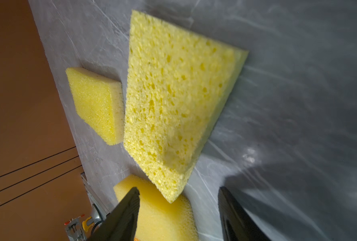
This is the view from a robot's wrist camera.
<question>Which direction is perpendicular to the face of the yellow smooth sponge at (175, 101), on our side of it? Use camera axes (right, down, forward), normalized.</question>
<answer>[-0.65, 0.30, -0.70]</answer>
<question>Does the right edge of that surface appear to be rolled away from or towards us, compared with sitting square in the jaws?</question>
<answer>Towards</answer>
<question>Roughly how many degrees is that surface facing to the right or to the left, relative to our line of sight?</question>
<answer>43 deg left</answer>
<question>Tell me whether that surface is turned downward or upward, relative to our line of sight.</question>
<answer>Down</answer>
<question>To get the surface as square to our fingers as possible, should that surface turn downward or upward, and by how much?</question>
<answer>Turn it 5 deg down</answer>
